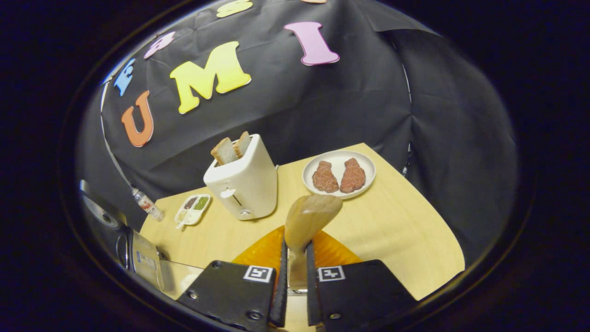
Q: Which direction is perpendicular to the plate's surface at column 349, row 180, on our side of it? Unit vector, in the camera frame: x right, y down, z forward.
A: x=-0.34, y=-0.75, z=-0.57
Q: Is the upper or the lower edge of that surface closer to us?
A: Lower
